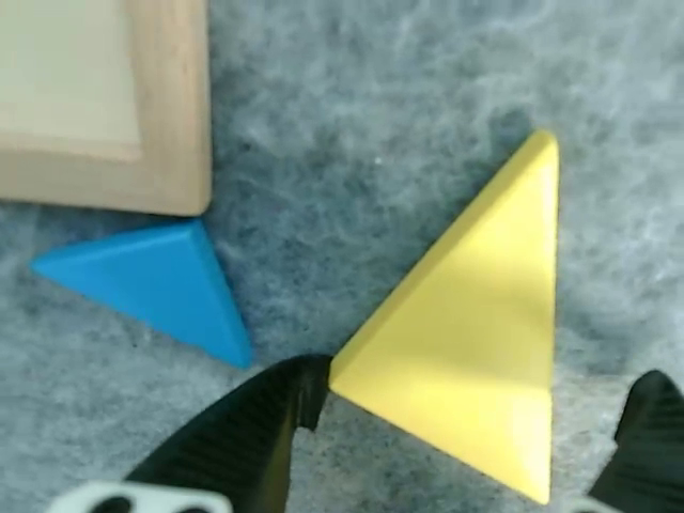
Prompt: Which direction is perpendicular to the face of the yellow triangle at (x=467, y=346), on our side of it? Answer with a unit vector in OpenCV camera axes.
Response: [-0.06, 0.42, -0.91]

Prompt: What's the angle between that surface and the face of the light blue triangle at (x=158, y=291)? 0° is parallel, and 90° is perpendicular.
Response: 6 deg.

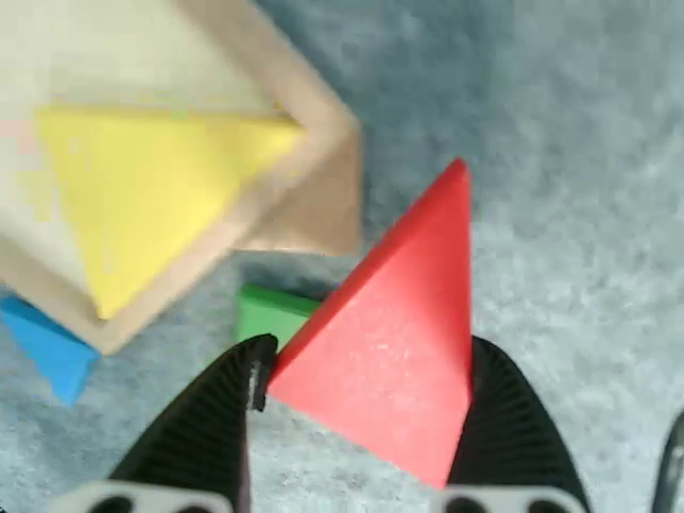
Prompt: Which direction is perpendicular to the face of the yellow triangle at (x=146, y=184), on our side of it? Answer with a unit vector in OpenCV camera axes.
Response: [-0.12, 0.56, -0.82]

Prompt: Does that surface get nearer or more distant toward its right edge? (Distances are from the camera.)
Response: Nearer.

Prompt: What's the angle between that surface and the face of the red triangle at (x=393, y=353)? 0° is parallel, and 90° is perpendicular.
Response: 12 deg.

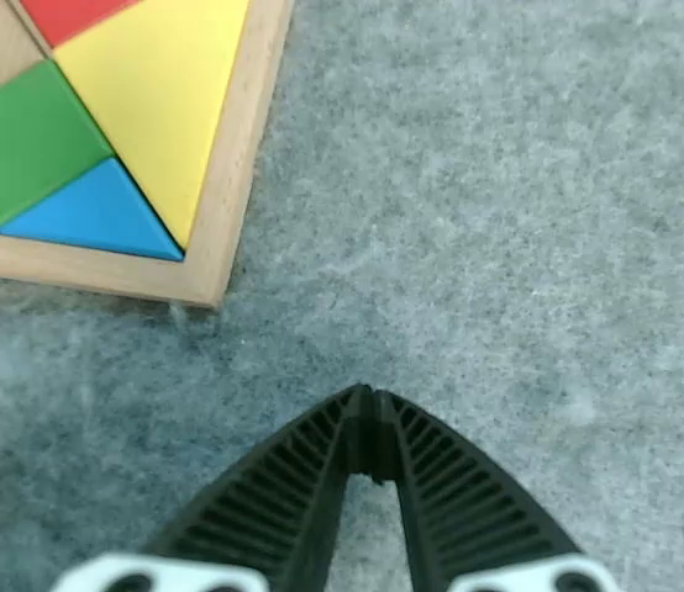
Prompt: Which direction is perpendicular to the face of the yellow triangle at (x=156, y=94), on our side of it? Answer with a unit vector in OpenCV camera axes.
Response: [-0.07, -0.19, -0.98]

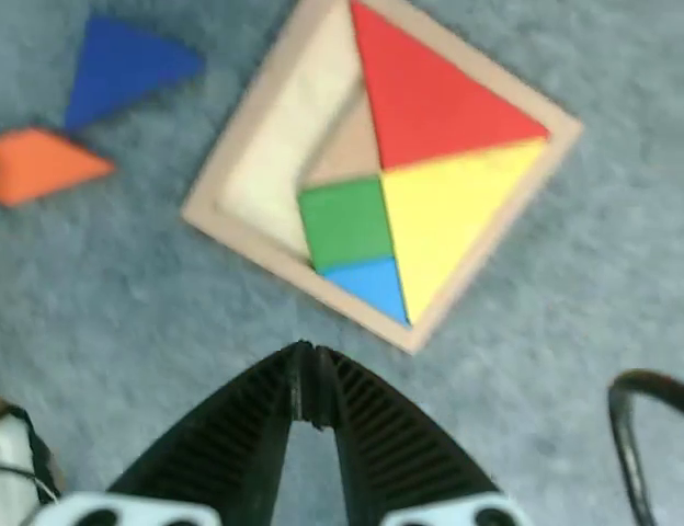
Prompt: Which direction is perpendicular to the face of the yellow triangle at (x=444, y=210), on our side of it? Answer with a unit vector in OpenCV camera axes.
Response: [-0.01, 0.28, -0.96]

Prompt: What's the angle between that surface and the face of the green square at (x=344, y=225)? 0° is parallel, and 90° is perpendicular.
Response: 1 deg.

